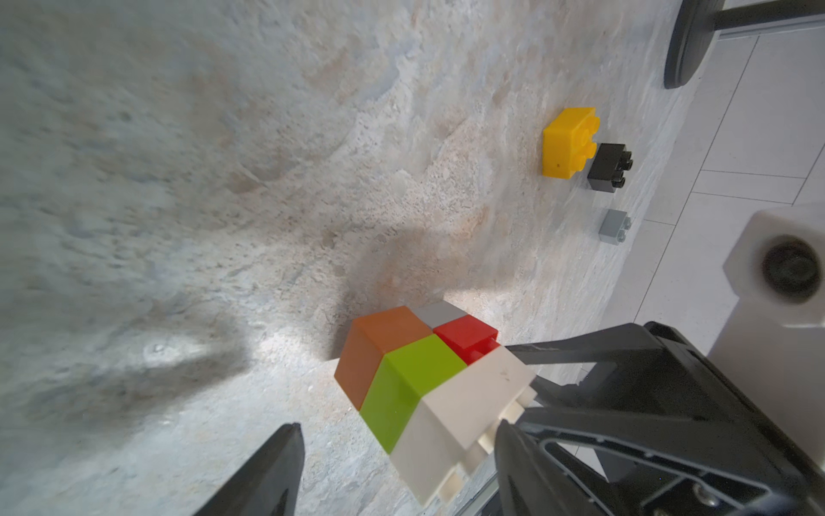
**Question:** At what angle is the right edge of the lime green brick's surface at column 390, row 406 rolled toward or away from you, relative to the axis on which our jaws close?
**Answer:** 42 degrees toward me

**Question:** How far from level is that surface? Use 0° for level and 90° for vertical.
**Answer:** 87 degrees

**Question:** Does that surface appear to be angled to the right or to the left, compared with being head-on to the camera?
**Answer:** to the left

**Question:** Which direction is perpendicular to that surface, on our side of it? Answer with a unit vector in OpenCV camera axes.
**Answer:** (-0.64, -0.03, -0.76)

